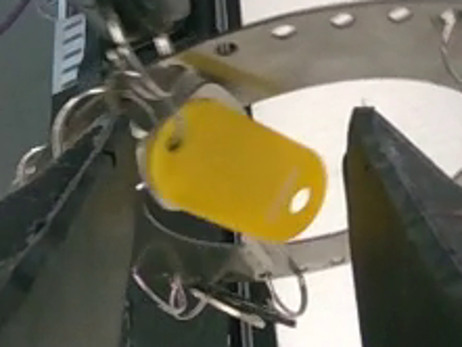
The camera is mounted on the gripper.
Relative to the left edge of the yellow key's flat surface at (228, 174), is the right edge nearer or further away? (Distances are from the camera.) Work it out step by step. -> Normal (right, down, forward): x=0.51, y=0.39, z=-0.76
Result: further away
